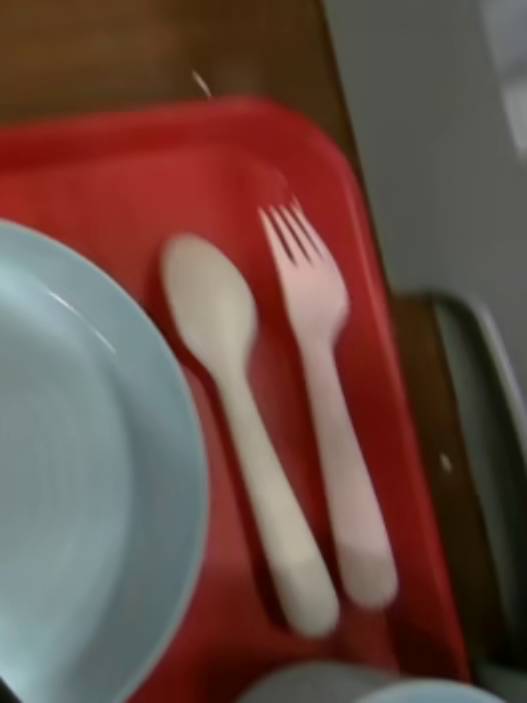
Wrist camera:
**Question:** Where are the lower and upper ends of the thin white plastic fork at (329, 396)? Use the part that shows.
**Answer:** (373, 608) and (289, 202)

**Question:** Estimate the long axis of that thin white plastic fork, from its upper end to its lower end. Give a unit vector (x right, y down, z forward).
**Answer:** [0.18, 0.98, 0.09]

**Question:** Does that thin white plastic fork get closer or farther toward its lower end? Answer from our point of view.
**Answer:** farther

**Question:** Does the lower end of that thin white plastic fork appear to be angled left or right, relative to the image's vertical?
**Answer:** right

